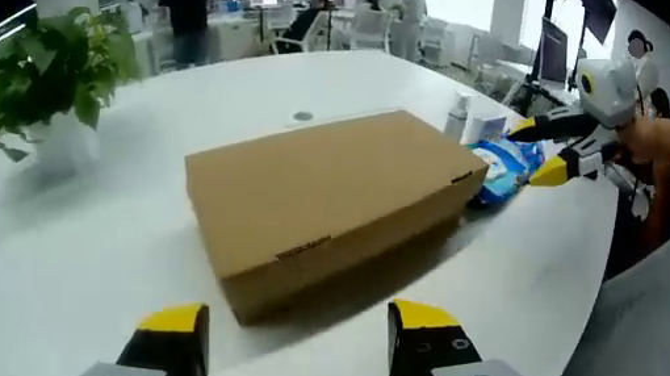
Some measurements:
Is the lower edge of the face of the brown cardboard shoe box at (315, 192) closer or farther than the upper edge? Closer
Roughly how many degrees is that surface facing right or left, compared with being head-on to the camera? Right by 3°
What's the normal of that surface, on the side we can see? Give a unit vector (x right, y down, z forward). x=0.07, y=-0.77, z=-0.63
